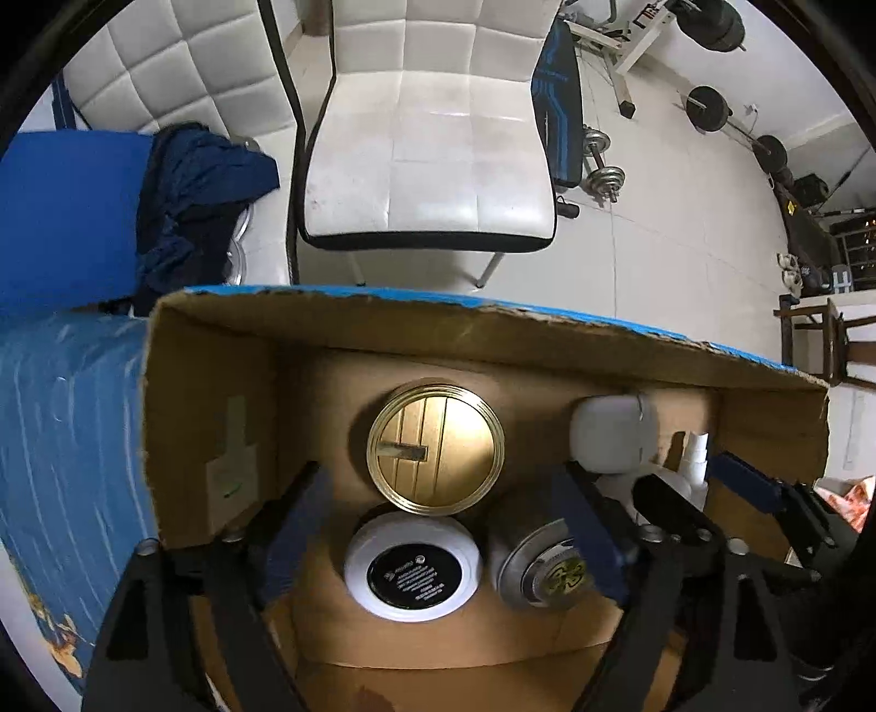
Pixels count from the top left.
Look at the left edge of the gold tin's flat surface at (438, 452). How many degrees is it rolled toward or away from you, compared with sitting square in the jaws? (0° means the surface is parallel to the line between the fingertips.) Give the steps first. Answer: Normal (right, down, forward): [0.12, 0.04, -0.99]
Line between the fingertips: [1.00, 0.01, 0.01]
Result: Toward by 7 degrees.
